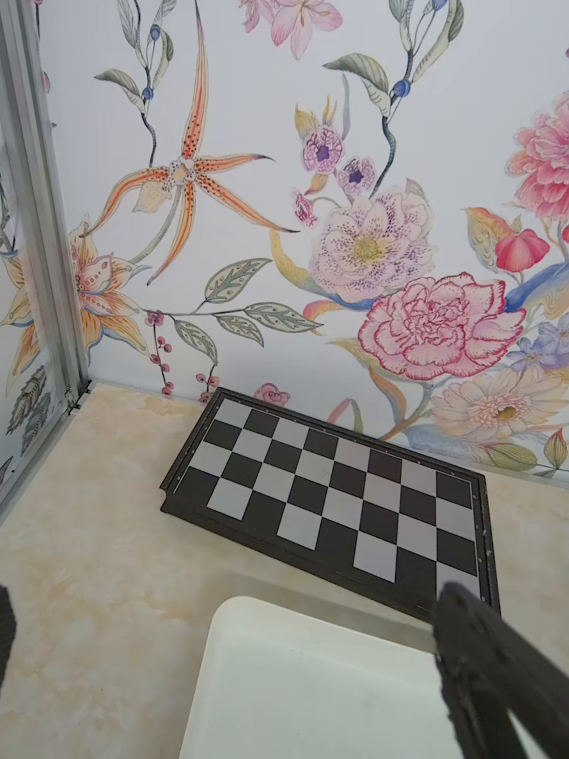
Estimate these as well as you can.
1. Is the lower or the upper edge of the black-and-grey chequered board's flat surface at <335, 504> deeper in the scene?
The upper edge
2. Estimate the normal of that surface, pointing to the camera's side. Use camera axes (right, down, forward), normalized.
x=0.16, y=-0.76, z=-0.64
